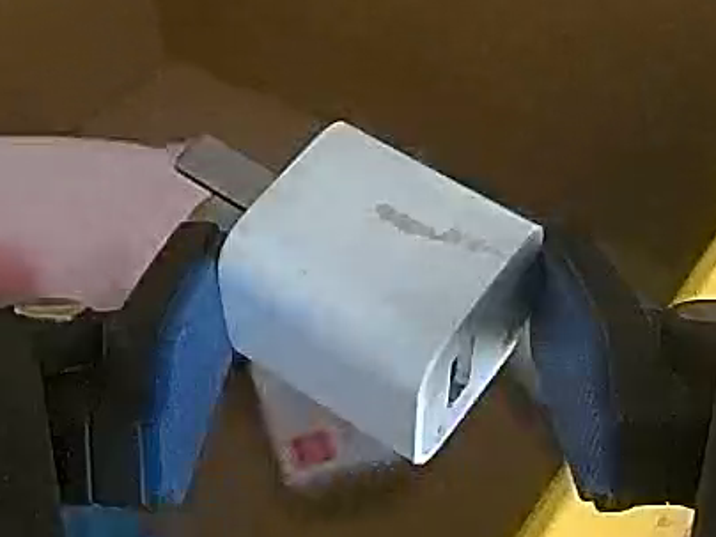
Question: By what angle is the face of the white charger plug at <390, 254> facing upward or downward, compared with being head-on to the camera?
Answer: upward by 37°

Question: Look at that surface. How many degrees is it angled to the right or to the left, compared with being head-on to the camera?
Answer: to the left by 4°

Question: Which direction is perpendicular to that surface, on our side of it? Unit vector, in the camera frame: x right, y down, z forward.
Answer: x=-0.07, y=-0.59, z=-0.80

